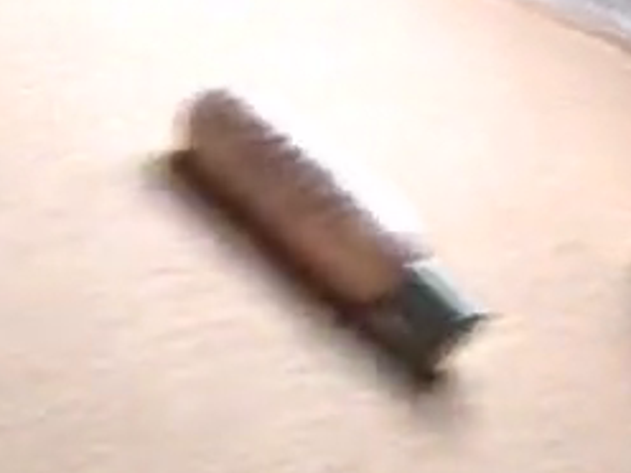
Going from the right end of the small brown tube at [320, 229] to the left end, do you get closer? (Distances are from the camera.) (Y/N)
N
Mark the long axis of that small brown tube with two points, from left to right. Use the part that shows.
[183, 112] and [454, 351]
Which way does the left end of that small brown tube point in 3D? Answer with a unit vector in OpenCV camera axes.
x=-0.73, y=-0.67, z=0.16
